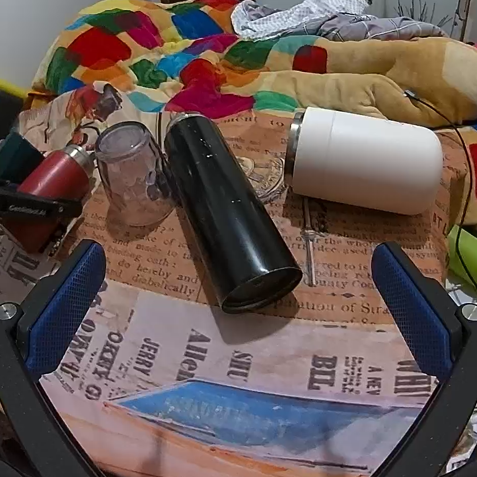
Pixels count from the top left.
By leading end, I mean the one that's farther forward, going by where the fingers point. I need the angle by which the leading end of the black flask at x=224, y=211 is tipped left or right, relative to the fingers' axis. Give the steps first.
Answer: Ends: upper x=180, y=116; lower x=270, y=304
Axis, lower to upper (right, down, forward): x=-0.37, y=-0.76, z=0.53
Fingers: x=-0.01, y=-0.50, z=0.87
Result: 23 degrees left
